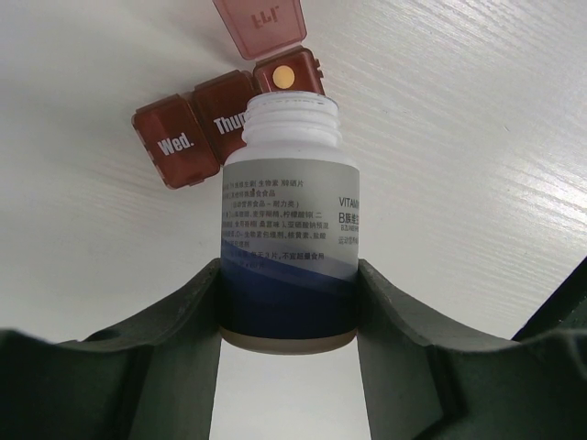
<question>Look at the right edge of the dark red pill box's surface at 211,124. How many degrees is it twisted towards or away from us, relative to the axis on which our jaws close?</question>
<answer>away from us by 3°</answer>
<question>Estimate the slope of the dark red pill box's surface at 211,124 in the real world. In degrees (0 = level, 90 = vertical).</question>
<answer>1°</answer>
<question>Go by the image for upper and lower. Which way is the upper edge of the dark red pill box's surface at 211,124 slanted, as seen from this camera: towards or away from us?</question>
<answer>towards us</answer>
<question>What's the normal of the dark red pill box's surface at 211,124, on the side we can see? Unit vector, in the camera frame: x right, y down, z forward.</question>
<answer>(0.05, 0.45, -0.89)</answer>
